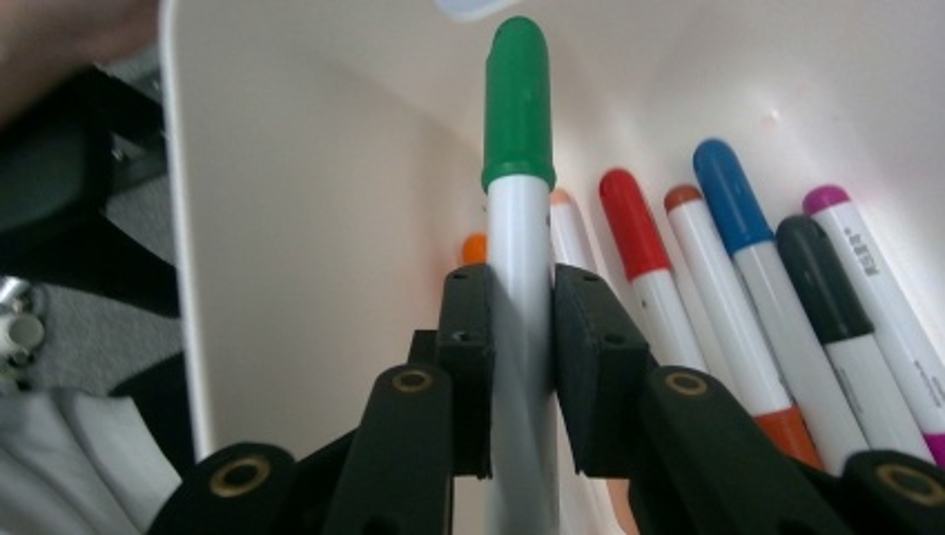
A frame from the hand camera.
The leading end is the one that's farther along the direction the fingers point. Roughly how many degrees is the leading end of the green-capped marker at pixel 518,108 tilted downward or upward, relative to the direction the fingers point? 54° up
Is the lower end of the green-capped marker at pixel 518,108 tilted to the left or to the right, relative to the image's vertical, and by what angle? 2° left
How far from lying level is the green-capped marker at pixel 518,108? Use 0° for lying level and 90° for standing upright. 4°
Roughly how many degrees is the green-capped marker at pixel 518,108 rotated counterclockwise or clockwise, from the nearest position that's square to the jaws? 4° CW
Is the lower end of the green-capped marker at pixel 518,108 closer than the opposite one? yes
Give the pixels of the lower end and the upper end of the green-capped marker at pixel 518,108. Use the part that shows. 515,191 and 522,16
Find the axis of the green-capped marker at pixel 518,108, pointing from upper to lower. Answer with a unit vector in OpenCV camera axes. (-0.07, 0.95, -0.32)
